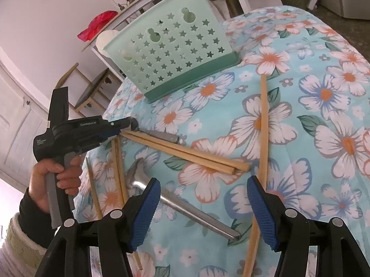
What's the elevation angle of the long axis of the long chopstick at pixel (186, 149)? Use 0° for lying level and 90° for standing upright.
3 degrees
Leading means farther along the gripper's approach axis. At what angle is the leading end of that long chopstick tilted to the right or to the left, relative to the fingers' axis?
Left by 51 degrees
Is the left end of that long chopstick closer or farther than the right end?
Farther
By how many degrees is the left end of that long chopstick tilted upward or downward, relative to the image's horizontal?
Up by 17 degrees
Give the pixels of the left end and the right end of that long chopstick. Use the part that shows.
(123, 129) and (250, 168)
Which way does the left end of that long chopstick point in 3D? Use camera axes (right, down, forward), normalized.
(-0.70, -0.17, 0.69)
